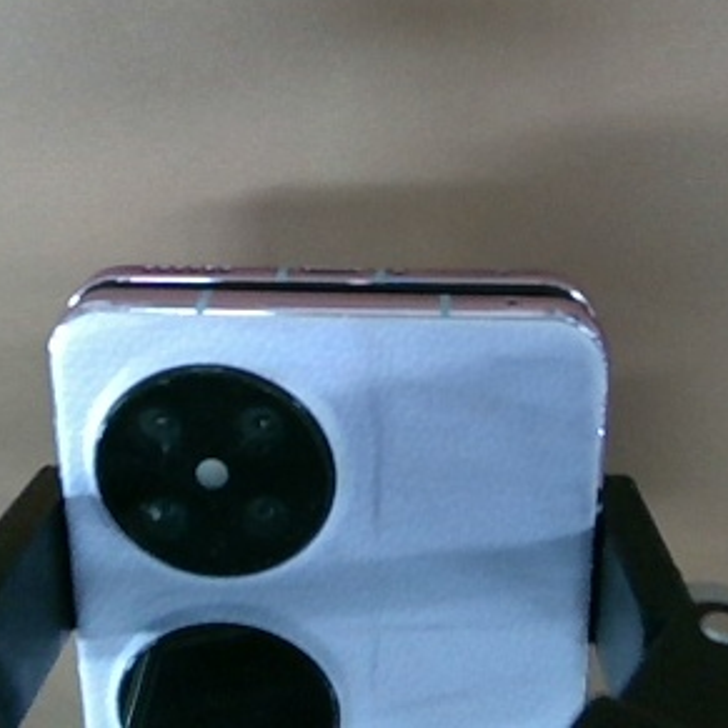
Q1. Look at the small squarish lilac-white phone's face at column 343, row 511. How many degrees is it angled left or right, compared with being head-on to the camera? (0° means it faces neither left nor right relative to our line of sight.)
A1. Left by 4 degrees.

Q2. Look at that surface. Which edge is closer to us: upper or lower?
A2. Upper.

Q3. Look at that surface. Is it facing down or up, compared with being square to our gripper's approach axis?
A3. Down.

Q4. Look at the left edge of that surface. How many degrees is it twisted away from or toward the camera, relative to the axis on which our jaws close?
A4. 0 degrees.

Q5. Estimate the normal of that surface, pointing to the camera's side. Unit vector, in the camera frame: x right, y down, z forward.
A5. [-0.04, 0.44, -0.90]

